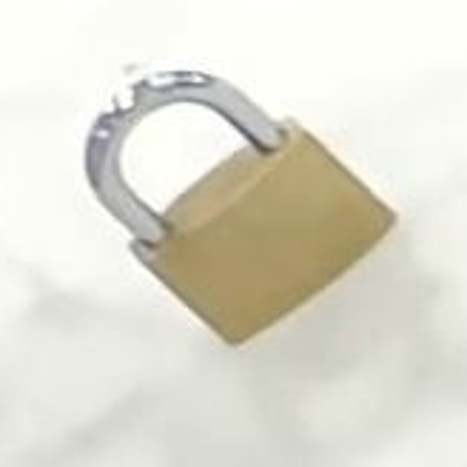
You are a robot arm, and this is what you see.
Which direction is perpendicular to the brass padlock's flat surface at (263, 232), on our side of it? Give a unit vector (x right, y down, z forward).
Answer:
x=0.29, y=0.45, z=-0.85
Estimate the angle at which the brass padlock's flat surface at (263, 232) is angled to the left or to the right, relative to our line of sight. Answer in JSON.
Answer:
{"direction": "right", "degrees": 20}
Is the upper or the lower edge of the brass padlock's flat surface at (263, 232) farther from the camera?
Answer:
lower
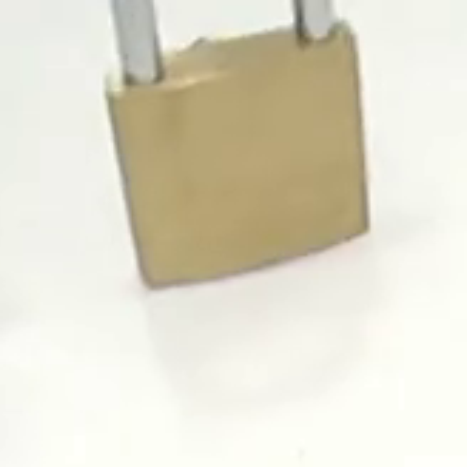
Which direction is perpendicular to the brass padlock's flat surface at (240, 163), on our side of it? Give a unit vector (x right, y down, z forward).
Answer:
x=0.20, y=0.32, z=-0.92
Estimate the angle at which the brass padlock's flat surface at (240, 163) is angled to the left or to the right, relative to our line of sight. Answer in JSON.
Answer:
{"direction": "right", "degrees": 13}
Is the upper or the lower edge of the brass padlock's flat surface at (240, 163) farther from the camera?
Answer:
lower
